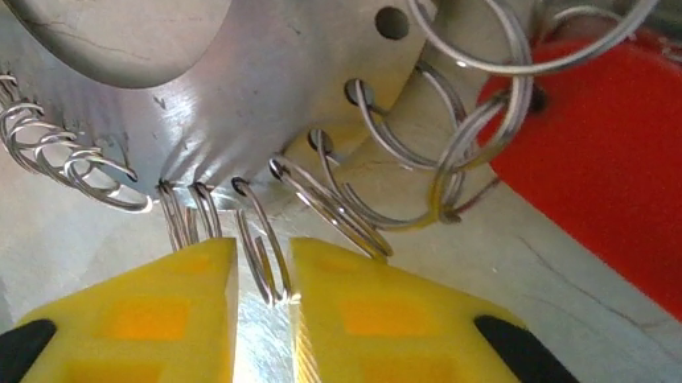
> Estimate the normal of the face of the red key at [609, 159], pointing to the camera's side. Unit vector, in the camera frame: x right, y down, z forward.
[-0.56, 0.28, -0.77]
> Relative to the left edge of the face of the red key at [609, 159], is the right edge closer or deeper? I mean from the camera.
closer
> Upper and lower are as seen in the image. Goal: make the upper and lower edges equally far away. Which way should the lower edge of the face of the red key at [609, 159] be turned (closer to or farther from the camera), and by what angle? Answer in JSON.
{"turn": "closer", "degrees": 14}
